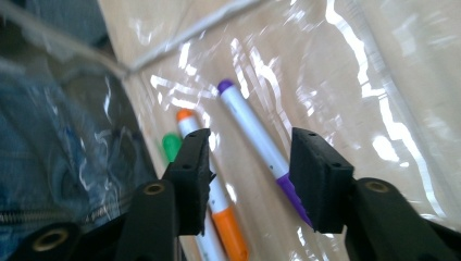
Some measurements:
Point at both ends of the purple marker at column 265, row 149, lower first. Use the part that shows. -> column 311, row 225 and column 223, row 80
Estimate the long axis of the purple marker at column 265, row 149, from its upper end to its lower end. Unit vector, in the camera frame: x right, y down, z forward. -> [0.51, 0.86, -0.07]
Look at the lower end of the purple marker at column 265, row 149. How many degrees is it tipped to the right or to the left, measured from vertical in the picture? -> 31 degrees right
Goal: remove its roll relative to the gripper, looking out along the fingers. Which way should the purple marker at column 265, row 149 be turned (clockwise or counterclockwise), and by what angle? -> turn it 33 degrees CW
